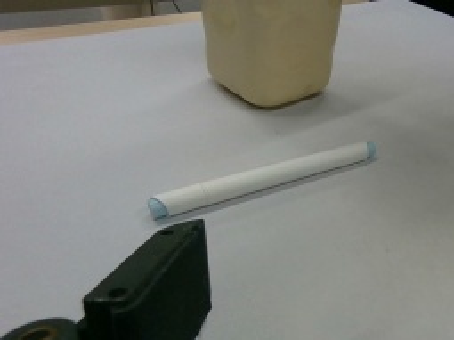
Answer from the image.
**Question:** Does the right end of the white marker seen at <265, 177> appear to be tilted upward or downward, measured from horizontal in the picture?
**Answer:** Upward.

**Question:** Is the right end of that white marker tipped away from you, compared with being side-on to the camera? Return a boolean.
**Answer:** True

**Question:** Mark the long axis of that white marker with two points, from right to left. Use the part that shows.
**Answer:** <375, 147> and <149, 209>

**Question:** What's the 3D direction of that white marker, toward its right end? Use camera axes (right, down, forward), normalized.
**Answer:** (0.92, -0.25, 0.30)

